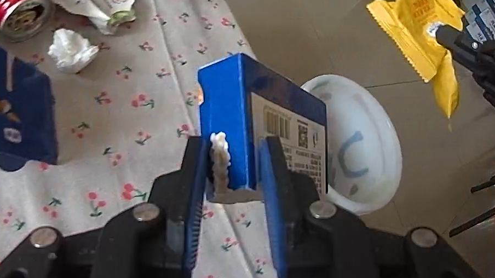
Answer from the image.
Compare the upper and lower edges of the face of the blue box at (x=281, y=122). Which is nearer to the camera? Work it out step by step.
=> Normal (right, down, forward): [0.82, -0.12, -0.56]
Result: Lower.
